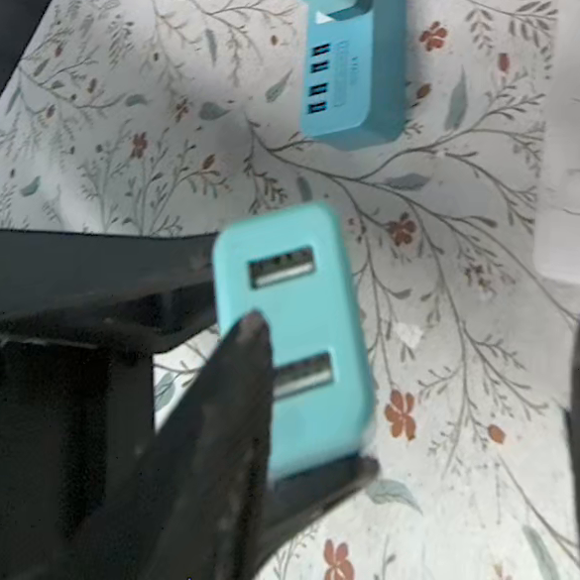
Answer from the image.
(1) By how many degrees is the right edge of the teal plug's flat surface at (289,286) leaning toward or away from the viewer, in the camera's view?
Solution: 4° toward
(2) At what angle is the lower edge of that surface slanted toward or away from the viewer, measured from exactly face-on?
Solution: 13° toward
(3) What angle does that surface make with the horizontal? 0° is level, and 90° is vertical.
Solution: 40°
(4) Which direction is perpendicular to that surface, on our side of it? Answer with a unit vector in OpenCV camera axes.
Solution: x=-0.07, y=-0.21, z=-0.97
